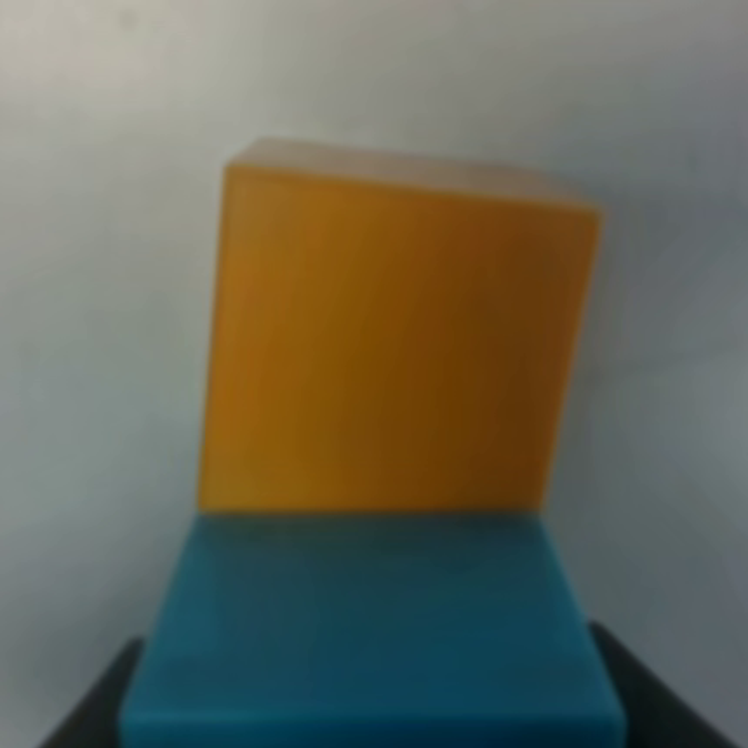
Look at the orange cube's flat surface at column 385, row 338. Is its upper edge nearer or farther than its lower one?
nearer
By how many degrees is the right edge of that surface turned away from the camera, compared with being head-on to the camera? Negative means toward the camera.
7
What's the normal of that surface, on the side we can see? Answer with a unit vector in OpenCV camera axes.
[0.10, 0.32, -0.94]
